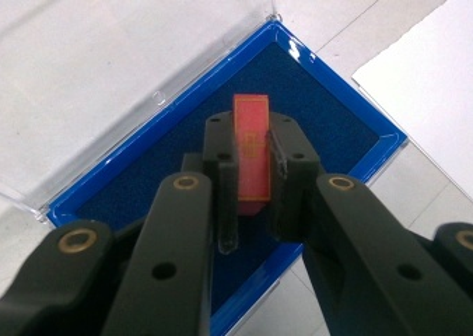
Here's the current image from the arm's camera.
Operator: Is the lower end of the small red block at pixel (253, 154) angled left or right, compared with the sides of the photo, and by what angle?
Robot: 3 deg right.
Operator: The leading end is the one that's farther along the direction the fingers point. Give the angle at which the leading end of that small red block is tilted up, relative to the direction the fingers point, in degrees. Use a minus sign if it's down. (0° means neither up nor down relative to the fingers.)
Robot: 62
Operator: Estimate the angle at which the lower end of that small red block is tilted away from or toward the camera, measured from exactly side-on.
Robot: 14 deg toward.
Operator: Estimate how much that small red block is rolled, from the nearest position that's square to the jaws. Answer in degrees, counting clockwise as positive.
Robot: -3
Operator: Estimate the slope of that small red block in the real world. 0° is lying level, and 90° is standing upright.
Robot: 2 deg.
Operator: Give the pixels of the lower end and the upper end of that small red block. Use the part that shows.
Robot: (256, 214) and (249, 93)
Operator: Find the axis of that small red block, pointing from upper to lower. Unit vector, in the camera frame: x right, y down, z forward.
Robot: [0.05, 0.98, -0.19]
